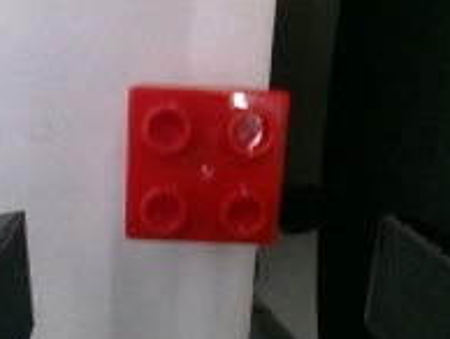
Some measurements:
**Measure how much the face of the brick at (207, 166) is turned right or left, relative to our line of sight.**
right by 5°

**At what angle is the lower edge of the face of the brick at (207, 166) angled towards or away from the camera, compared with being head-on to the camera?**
away from the camera by 8°

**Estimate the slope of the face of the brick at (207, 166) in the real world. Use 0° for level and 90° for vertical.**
3°

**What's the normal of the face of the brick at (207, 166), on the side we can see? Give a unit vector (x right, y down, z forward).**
(0.12, 0.14, -0.98)

